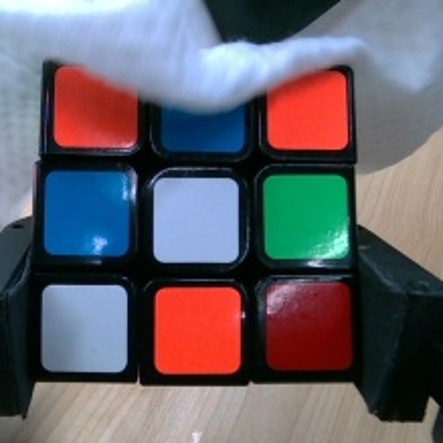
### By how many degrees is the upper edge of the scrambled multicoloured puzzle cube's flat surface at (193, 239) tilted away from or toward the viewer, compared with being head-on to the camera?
7 degrees away from the viewer

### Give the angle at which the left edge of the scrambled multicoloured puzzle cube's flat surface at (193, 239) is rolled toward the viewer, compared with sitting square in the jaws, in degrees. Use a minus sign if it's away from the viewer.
0

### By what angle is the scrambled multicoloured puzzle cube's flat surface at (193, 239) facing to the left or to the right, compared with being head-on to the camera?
7 degrees to the right

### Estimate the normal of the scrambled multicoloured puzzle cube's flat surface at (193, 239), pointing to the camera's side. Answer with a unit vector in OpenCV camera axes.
(0.18, -0.17, -0.97)

